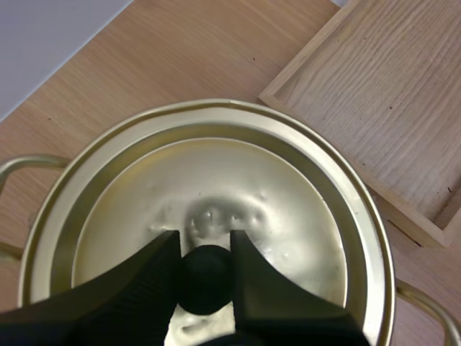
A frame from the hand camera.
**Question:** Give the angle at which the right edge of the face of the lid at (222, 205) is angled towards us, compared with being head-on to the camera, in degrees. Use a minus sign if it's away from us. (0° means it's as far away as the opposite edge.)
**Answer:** 3

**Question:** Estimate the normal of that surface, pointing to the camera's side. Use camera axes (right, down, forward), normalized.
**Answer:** x=-0.02, y=-0.13, z=-0.99

